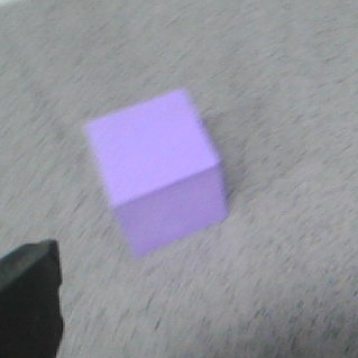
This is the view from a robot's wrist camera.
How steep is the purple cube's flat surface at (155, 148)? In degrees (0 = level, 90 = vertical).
0 degrees.

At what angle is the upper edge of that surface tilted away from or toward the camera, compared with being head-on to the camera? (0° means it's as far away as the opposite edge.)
Away by 37 degrees.

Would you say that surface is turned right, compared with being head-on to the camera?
No.

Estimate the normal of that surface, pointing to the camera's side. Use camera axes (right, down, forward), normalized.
(-0.17, -0.55, -0.82)

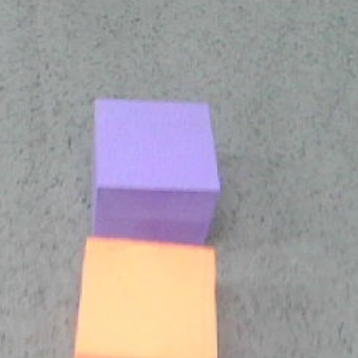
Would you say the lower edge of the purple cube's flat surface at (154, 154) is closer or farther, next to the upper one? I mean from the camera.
Closer.

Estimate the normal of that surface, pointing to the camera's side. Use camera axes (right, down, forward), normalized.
(0.13, -0.66, -0.74)

